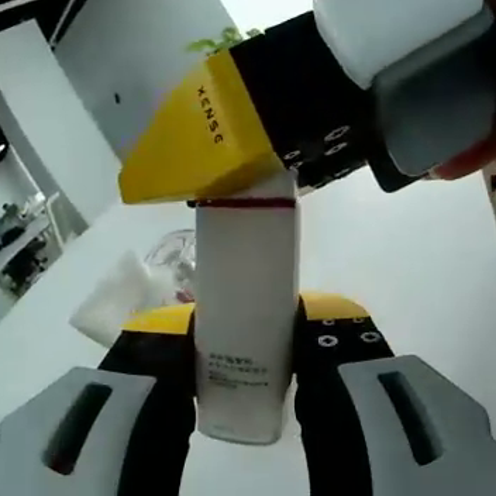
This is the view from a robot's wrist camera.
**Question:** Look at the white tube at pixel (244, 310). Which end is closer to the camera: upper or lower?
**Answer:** The upper end

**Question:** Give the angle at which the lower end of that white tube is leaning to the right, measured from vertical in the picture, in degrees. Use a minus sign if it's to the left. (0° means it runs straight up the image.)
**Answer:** -1

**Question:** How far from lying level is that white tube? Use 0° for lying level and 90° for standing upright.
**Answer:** 50 degrees

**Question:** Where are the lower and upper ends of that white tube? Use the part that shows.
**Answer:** (241, 443) and (246, 172)

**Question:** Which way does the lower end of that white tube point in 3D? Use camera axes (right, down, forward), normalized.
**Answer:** [-0.01, 0.98, 0.19]

